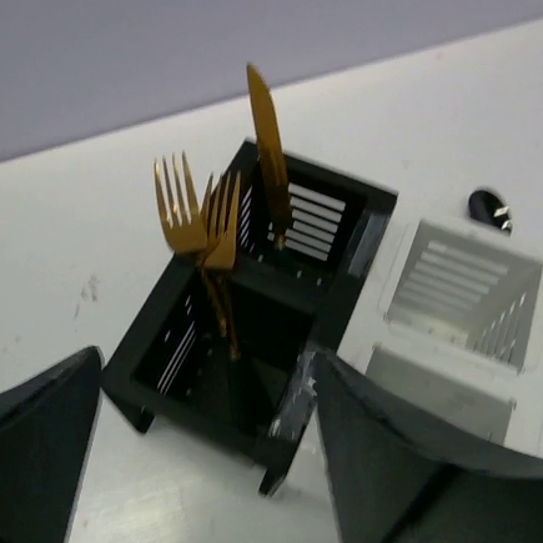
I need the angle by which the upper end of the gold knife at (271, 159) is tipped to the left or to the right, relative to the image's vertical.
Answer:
left by 10°
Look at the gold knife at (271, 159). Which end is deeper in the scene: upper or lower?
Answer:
lower
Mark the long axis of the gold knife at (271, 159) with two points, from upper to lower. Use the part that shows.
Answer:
(254, 62) and (288, 248)
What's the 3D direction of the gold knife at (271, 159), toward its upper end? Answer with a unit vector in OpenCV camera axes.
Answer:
[-0.18, -0.92, -0.36]
